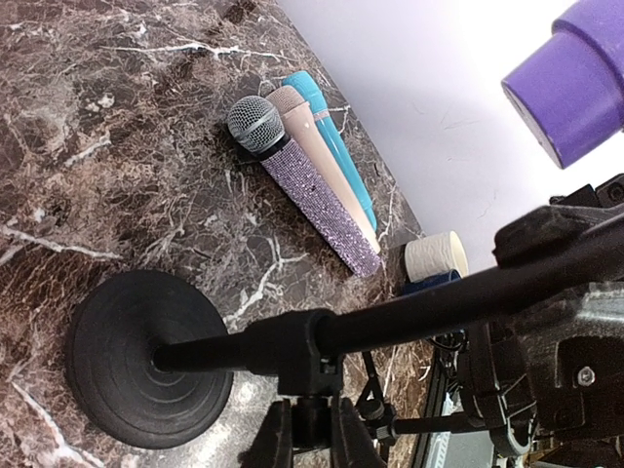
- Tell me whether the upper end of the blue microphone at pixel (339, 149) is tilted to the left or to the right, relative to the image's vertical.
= To the left
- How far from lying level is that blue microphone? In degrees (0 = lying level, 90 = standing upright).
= 4°
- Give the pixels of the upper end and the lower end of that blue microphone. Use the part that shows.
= (298, 70) and (377, 228)
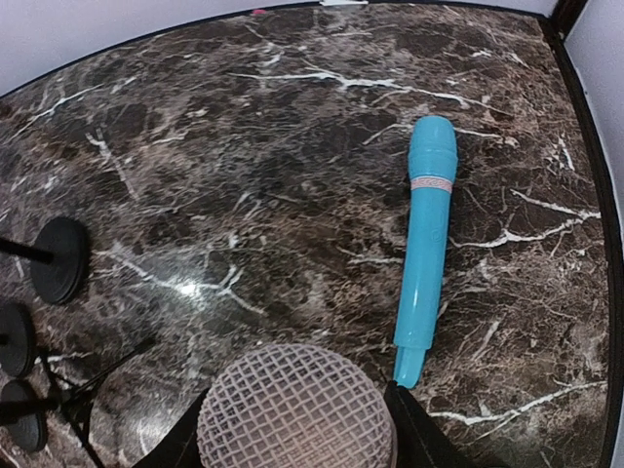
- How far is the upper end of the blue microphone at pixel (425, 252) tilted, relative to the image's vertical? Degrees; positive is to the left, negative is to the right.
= -6
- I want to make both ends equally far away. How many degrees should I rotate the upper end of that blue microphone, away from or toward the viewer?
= Turn it toward the viewer by 7°
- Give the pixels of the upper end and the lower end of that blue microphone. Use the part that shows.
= (433, 116) and (405, 387)
